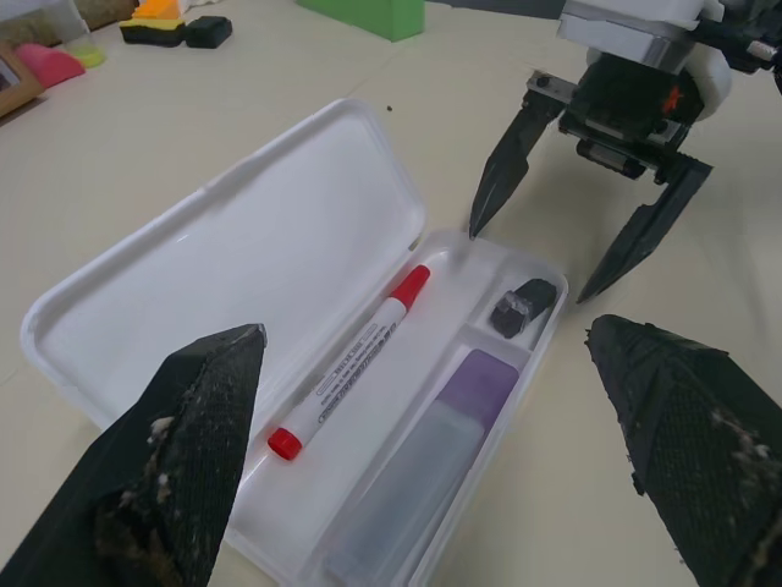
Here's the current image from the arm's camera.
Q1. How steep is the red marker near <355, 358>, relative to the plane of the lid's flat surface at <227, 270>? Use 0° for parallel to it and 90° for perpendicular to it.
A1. 2 deg

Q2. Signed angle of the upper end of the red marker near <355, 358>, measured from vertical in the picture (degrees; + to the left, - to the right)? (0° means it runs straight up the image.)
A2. -38

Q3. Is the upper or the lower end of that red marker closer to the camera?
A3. the lower end

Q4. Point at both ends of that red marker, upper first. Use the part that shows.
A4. <427, 267> and <279, 455>

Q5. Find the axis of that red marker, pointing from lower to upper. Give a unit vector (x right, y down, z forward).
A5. (0.52, -0.64, 0.57)

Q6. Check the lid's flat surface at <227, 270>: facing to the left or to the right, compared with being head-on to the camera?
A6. to the right

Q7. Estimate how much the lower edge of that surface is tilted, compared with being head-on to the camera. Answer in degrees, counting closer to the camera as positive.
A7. 8

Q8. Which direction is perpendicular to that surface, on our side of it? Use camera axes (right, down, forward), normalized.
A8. (0.72, -0.08, -0.69)

